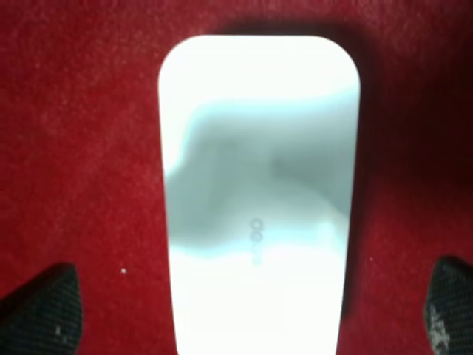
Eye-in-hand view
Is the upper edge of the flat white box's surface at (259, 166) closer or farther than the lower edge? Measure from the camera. closer
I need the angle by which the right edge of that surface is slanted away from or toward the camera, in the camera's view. 1 degree toward
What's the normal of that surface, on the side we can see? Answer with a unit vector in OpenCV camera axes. [-0.07, 0.32, -0.94]
